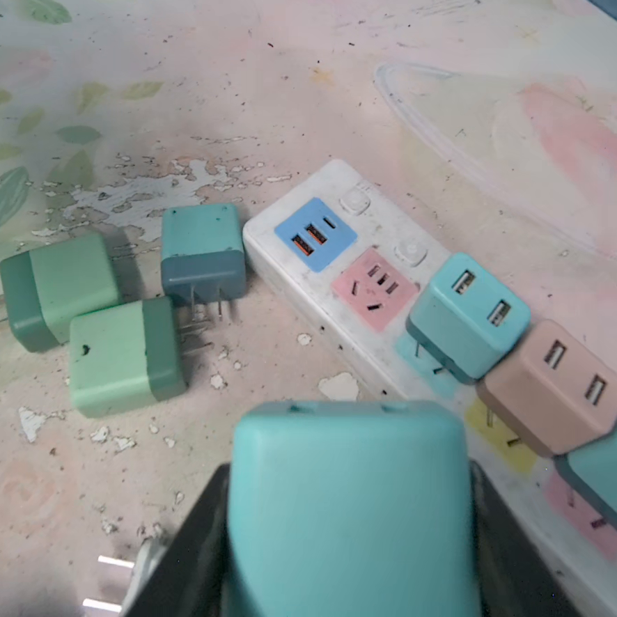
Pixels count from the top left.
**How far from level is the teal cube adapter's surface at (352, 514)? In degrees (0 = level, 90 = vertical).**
19°

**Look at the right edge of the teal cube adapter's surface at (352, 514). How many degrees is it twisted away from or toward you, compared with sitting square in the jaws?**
toward by 1°

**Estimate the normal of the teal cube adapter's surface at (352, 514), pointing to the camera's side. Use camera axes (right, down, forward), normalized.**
[-0.08, -0.16, -0.98]

